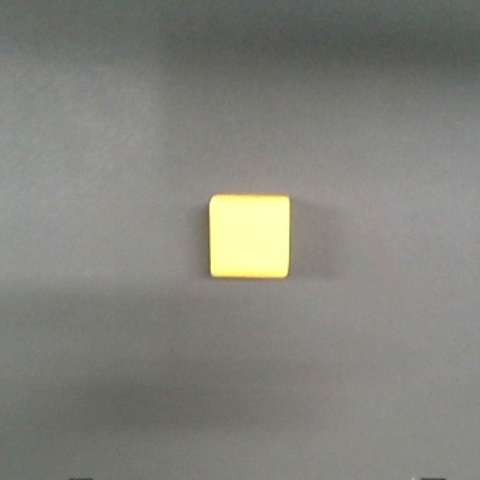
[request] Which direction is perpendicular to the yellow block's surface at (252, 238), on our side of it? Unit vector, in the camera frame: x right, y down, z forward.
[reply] x=0.02, y=-0.01, z=-1.00
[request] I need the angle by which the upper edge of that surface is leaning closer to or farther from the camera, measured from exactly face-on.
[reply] farther by 1°
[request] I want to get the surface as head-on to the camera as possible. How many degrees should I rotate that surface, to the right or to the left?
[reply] turn it left by 2°
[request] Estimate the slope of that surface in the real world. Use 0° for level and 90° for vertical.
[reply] 9°
